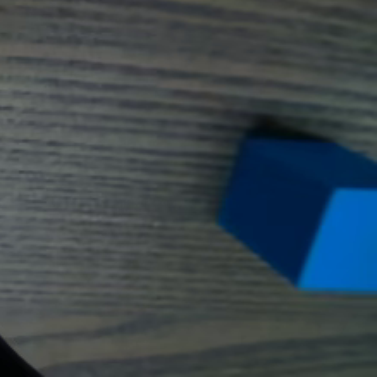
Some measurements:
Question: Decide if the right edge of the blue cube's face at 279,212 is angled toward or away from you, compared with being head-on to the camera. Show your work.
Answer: Normal (right, down, forward): (-0.79, -0.01, -0.61)
Result: Toward

